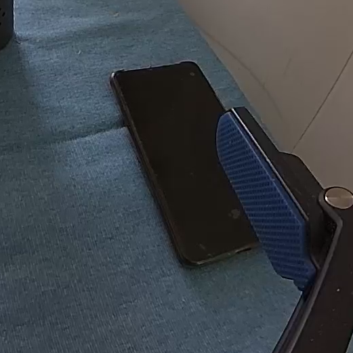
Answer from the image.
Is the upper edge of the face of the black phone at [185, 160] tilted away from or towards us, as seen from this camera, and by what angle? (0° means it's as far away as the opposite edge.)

away by 35 degrees

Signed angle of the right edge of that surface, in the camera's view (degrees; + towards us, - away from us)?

-17

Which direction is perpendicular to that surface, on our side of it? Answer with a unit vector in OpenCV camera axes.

(0.23, -0.52, -0.82)

